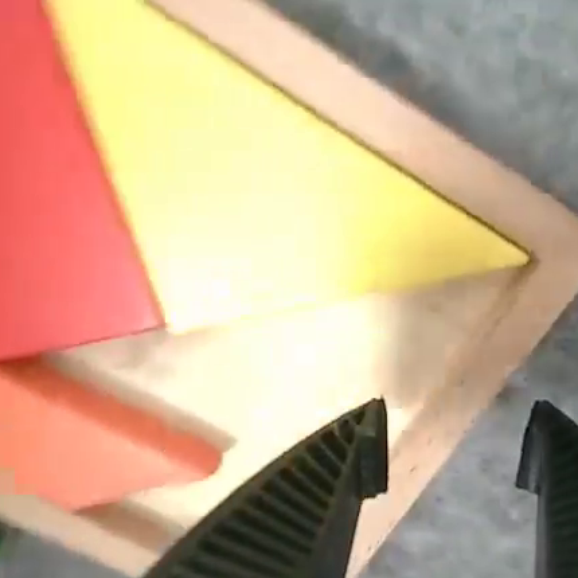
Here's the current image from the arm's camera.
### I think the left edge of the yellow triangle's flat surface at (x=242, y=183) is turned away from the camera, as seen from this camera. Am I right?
yes

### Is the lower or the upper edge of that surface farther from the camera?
lower

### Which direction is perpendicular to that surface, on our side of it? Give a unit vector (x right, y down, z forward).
(-0.26, 0.32, -0.91)

